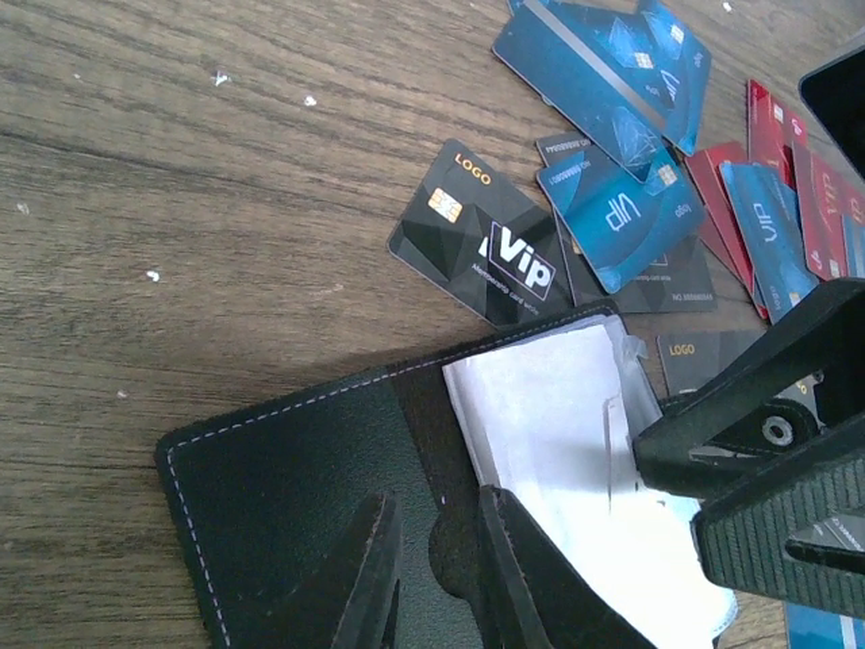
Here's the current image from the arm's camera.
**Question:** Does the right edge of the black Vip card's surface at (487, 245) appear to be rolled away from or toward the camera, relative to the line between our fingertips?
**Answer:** away

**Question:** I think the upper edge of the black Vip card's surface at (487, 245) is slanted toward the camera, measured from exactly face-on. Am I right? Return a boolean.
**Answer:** false

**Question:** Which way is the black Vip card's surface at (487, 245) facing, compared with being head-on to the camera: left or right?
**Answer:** right

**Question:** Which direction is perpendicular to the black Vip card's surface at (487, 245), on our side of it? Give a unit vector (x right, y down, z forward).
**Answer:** (0.45, -0.26, -0.85)

